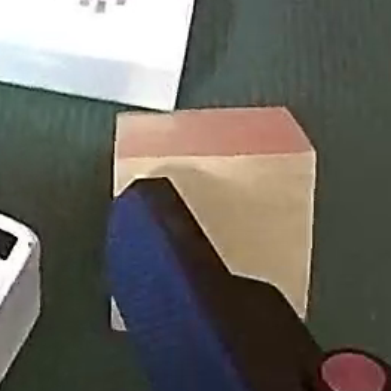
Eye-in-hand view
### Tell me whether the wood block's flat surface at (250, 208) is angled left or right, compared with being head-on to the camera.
right

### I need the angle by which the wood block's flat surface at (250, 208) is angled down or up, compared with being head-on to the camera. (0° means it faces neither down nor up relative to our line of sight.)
18 degrees down

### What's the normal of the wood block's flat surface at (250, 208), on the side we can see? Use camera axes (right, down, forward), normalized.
[0.09, 0.28, -0.95]

